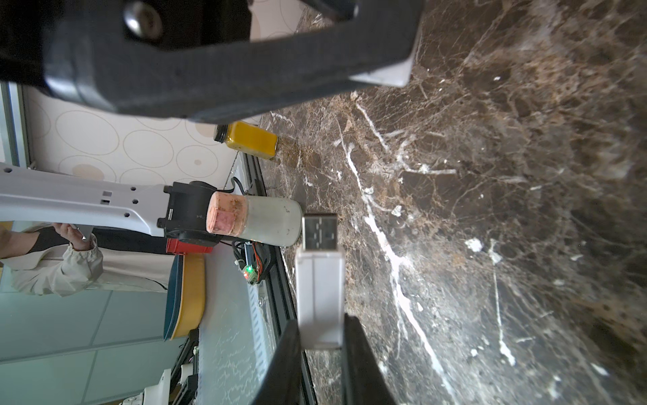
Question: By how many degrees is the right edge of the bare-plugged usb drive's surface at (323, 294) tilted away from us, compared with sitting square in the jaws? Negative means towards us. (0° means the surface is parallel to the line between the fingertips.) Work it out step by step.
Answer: Normal (right, down, forward): (-0.07, 0.26, -0.96)
Line between the fingertips: (1.00, 0.01, 0.00)
Result: -4

